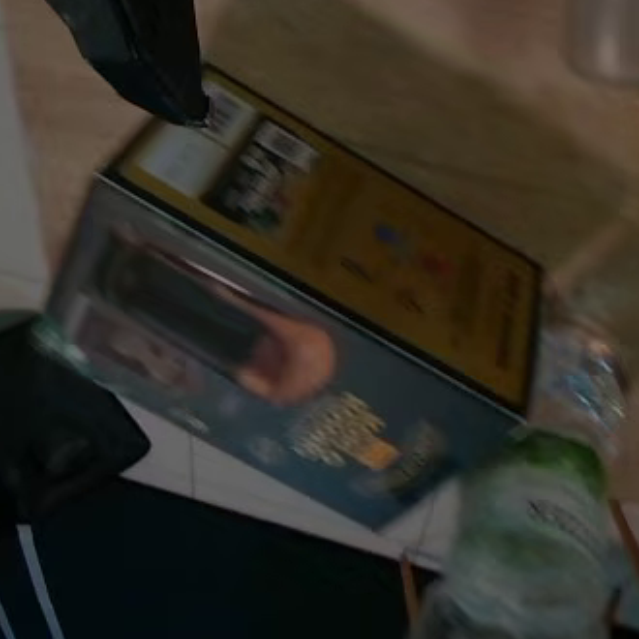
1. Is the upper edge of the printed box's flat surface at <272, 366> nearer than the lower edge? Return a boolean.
true
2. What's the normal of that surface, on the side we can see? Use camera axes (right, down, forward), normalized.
(-0.27, 0.65, -0.71)
